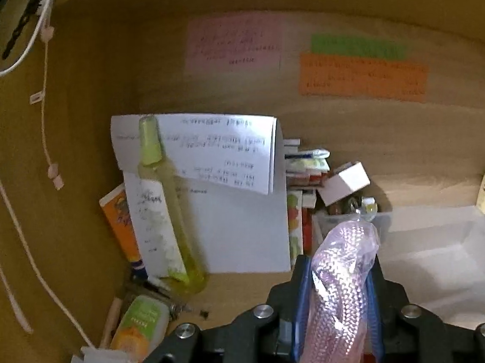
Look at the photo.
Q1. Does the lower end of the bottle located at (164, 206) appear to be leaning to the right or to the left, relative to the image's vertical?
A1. right

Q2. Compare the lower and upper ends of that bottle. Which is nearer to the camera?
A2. upper

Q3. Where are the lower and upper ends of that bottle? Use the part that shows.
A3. (195, 293) and (146, 115)

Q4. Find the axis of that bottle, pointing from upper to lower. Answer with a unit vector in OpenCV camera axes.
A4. [0.13, 0.93, 0.35]

